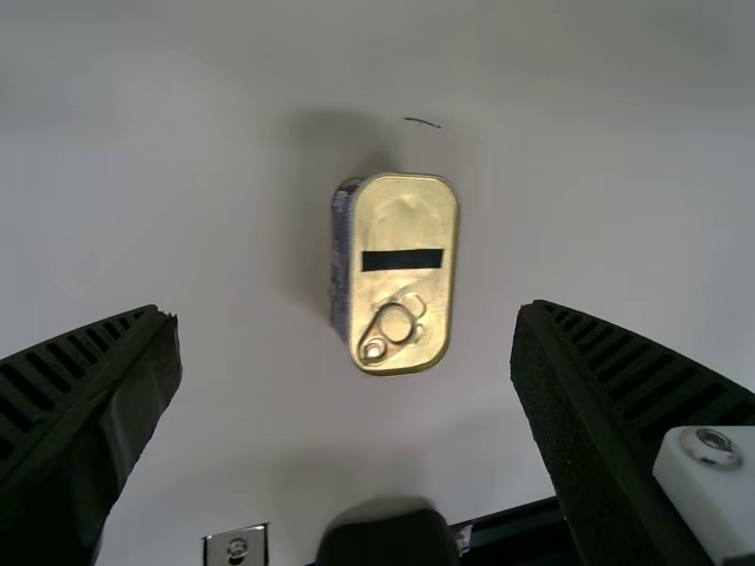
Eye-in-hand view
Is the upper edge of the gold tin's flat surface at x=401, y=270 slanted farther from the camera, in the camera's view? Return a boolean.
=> false
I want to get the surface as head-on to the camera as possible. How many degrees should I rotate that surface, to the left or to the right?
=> turn it 23° left
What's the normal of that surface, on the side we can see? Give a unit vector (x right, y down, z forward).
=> (0.34, 0.22, -0.91)
